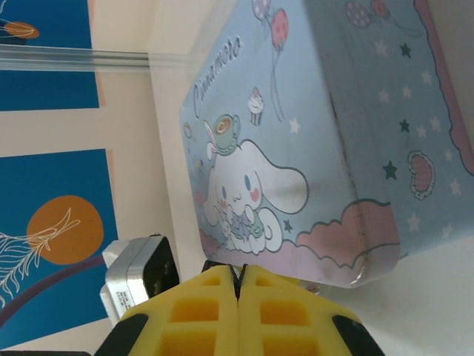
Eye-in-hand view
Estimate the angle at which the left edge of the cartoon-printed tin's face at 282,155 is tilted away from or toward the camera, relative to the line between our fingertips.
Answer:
away by 64°
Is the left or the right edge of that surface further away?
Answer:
left
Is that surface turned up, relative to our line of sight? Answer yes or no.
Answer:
no
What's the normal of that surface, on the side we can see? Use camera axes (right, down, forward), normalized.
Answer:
(-0.90, 0.13, -0.42)
